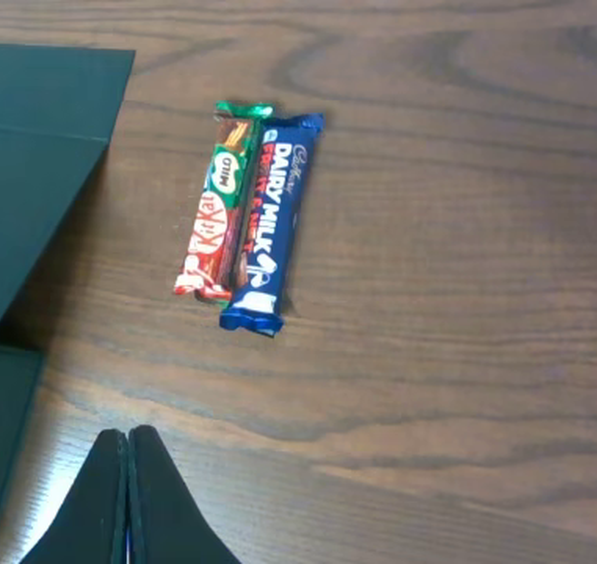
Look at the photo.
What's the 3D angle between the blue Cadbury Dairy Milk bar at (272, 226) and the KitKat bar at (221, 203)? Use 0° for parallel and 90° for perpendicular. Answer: 2 degrees
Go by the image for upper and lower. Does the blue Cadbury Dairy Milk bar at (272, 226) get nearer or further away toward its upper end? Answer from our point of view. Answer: Further away
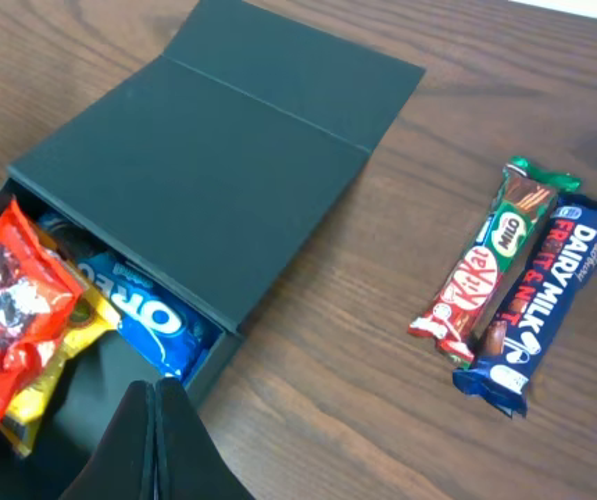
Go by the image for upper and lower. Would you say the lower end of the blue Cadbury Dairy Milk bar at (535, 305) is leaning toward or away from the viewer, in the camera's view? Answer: Toward the viewer
